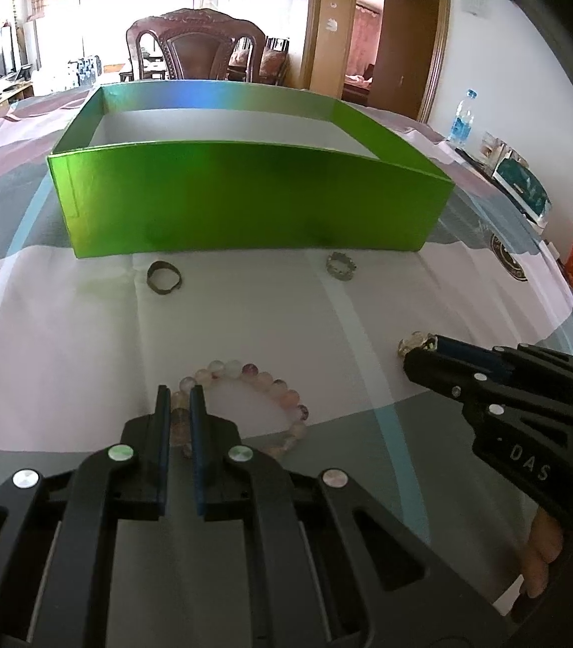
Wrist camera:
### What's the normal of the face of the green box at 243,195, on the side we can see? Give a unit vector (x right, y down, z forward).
x=0.28, y=0.82, z=-0.50

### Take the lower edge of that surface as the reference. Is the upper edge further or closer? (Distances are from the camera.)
Closer

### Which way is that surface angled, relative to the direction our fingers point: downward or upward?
Down

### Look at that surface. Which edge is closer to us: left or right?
Left

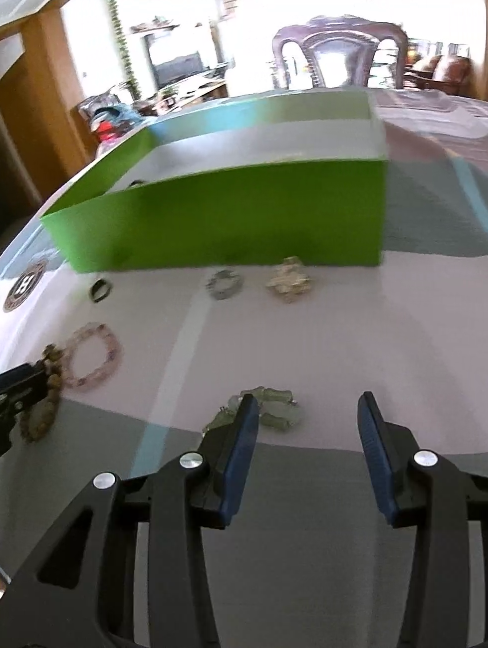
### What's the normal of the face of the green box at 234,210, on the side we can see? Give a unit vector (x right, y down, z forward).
x=-0.24, y=0.82, z=-0.52

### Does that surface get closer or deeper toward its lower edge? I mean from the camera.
Deeper

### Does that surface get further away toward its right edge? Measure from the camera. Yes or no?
No

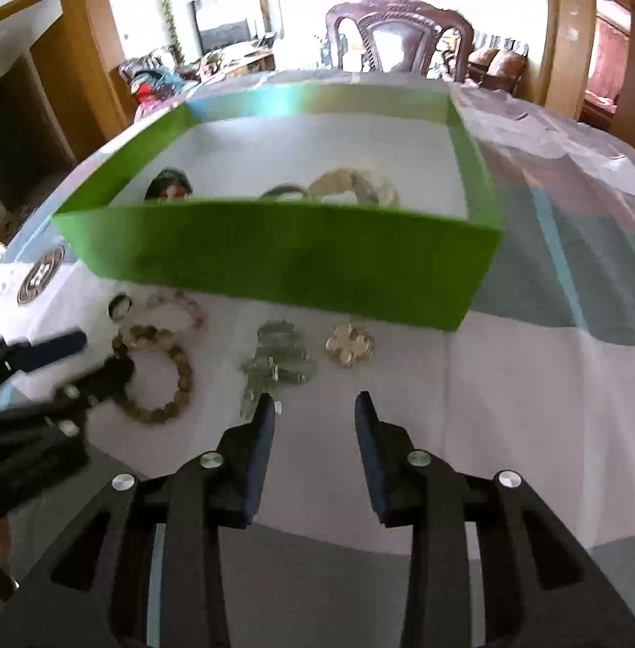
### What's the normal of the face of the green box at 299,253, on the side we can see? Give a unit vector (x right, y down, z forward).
x=-0.24, y=0.84, z=-0.49

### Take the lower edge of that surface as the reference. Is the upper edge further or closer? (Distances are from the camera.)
Closer

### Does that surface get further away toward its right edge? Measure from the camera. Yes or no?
No

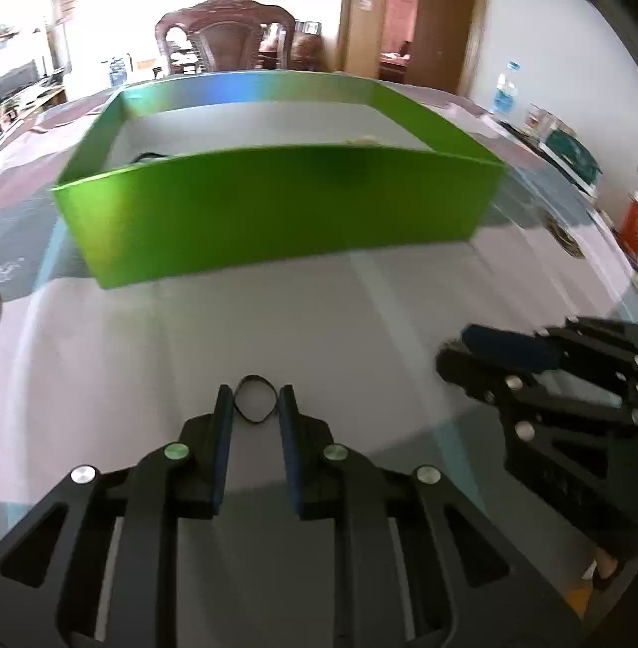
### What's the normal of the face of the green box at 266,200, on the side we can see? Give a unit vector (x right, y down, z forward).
x=0.32, y=0.83, z=-0.46

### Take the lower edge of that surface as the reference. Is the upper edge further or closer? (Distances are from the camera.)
Closer

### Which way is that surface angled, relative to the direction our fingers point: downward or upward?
Down

